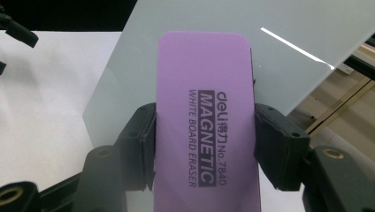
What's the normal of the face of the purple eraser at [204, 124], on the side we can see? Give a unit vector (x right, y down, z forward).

x=0.02, y=-0.16, z=-0.99

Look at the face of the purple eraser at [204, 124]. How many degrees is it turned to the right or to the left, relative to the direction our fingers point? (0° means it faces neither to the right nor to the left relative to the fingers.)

1° right

